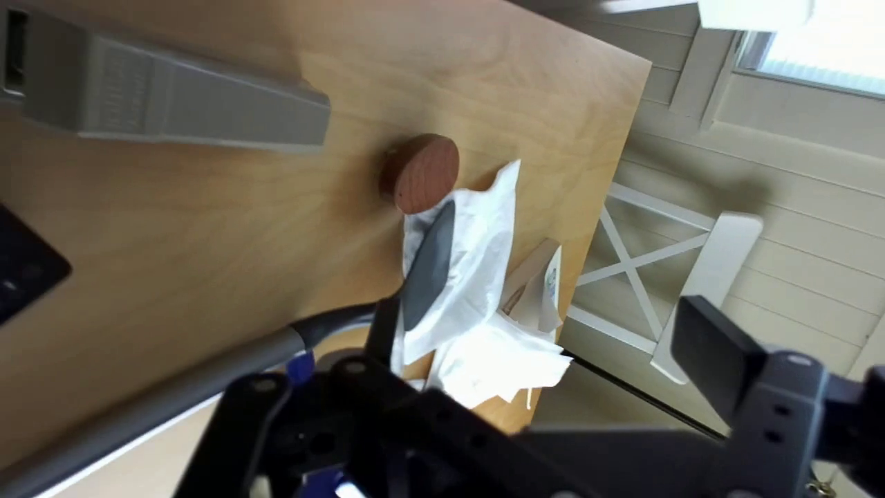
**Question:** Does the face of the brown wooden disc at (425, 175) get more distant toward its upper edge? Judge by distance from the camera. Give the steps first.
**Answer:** Normal (right, down, forward): x=0.75, y=0.37, z=-0.55
Result: no

